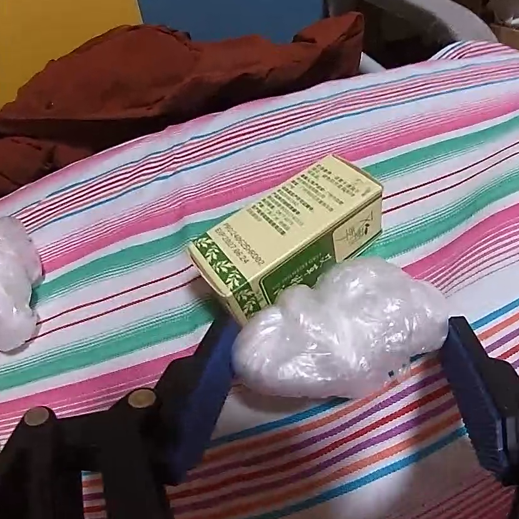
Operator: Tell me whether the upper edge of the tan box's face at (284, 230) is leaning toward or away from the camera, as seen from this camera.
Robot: Away.
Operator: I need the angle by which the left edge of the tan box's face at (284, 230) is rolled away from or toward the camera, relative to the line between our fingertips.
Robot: 4 degrees away.
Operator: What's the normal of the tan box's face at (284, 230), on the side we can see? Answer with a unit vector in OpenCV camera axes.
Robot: (-0.23, -0.57, -0.79)
